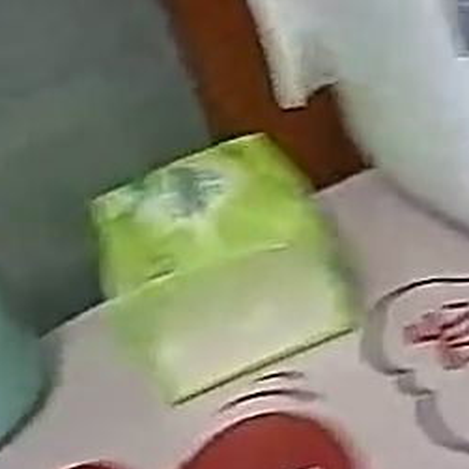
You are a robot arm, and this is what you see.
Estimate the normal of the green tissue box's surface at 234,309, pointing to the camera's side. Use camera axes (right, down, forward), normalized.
[0.14, 0.32, -0.94]

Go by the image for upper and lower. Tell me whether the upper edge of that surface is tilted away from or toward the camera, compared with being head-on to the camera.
toward

